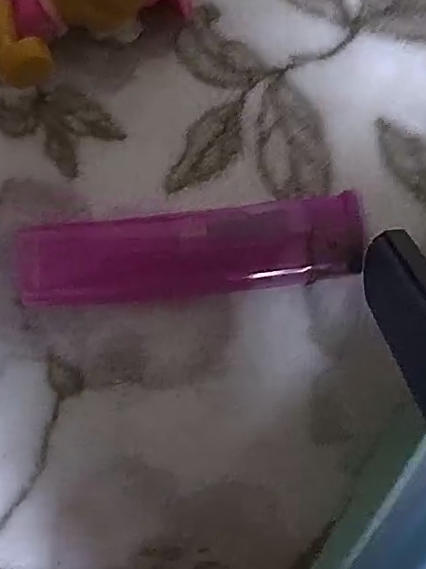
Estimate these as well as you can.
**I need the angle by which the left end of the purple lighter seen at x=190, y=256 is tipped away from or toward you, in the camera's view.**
2 deg away from me.

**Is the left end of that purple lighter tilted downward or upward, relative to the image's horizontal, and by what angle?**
6 deg downward.

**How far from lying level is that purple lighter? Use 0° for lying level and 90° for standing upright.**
2 deg.

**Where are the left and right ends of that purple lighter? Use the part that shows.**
x=15, y=267 and x=365, y=232

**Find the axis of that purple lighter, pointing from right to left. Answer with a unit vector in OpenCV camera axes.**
(-0.99, 0.10, 0.00)

